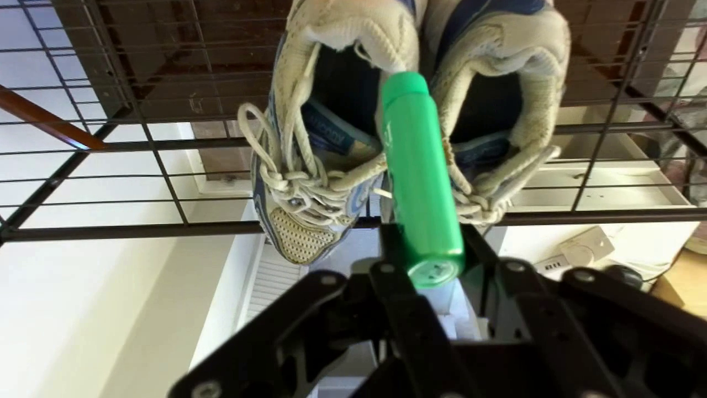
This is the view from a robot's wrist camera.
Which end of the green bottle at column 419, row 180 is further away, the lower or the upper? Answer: Upper.
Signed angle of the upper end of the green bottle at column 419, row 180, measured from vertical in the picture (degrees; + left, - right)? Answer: 11
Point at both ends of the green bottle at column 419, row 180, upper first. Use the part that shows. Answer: column 398, row 72 and column 440, row 287
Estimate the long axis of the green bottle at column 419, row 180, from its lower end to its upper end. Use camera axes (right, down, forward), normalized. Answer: x=-0.09, y=-0.87, z=0.49
